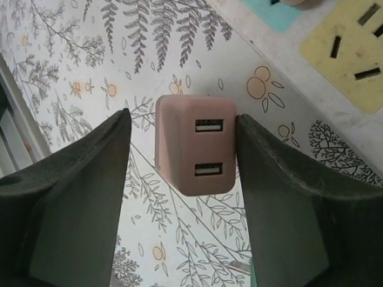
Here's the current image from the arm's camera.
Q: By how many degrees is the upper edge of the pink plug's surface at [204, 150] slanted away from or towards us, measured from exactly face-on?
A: Towards by 12°
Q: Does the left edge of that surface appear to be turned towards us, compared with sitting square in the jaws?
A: Yes
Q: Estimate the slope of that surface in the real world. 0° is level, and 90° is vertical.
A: 53°
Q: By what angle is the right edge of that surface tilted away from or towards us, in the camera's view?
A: Away by 18°
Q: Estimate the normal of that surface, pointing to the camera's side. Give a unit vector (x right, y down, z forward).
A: [0.26, 0.18, -0.95]
